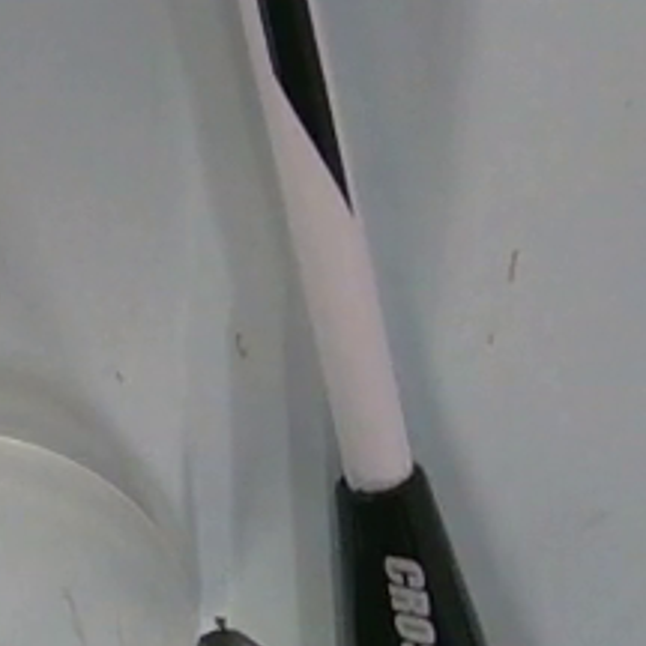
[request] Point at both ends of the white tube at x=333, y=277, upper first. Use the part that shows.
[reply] x=272, y=64 and x=392, y=486
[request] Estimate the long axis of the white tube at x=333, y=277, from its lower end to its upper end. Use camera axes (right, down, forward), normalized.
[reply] [-0.27, -0.91, -0.32]
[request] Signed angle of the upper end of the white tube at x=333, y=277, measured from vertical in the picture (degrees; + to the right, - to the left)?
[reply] -16
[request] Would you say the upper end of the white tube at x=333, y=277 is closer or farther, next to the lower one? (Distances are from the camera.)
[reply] closer
